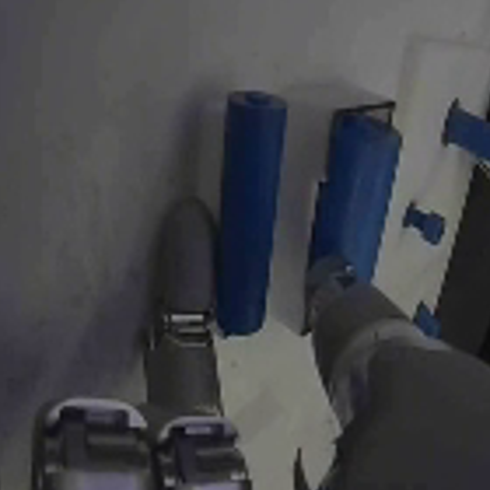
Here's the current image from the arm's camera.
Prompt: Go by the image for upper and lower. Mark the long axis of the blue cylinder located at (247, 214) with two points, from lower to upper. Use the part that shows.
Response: (238, 335) and (258, 92)

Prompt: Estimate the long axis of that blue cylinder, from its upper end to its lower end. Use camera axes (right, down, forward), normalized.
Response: (-0.09, 0.93, 0.35)

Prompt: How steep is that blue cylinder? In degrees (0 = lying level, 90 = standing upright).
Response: 3°

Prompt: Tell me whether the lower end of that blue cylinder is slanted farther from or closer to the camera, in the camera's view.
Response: farther

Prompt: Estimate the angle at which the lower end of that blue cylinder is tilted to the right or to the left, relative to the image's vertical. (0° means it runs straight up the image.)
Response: 5° left

